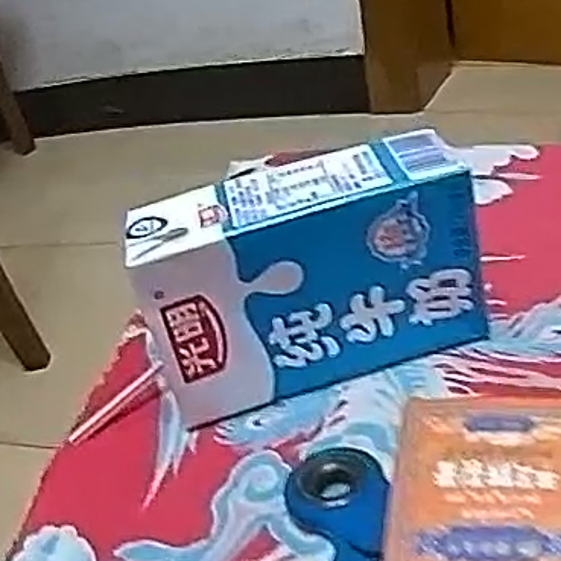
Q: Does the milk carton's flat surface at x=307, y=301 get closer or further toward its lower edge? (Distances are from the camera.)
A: Further.
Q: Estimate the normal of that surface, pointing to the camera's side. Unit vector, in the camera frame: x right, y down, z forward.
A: [0.16, 0.47, -0.87]
